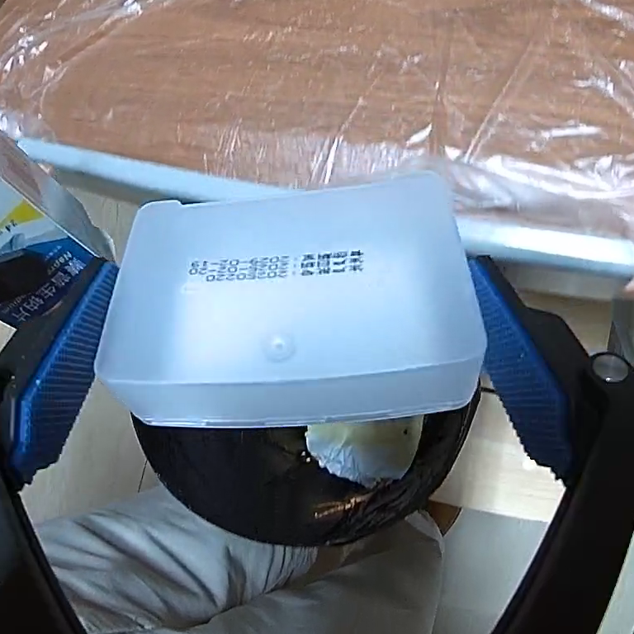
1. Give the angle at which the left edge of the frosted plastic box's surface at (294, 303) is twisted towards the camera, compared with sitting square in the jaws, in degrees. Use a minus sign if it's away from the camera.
-11
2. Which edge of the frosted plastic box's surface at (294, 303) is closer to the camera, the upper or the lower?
The lower edge
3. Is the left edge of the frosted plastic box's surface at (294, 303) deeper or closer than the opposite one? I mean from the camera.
Deeper
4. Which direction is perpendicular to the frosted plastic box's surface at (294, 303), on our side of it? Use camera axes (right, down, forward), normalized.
[-0.16, -0.45, -0.88]
